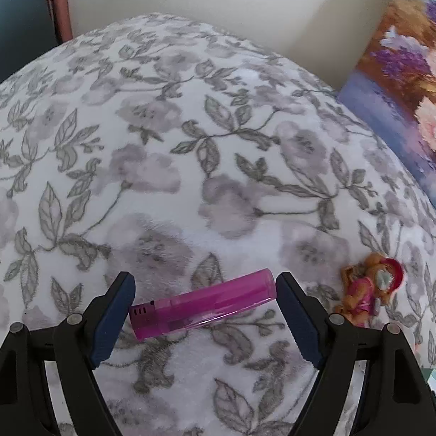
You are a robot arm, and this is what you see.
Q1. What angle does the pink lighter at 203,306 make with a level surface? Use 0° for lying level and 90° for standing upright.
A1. 1°

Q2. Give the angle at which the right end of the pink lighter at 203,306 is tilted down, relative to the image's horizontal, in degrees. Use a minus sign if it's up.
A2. -17

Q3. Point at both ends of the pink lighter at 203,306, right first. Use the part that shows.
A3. 274,281 and 131,324

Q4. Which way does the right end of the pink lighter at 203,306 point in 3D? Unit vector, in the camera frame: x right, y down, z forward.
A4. x=0.93, y=-0.24, z=0.27

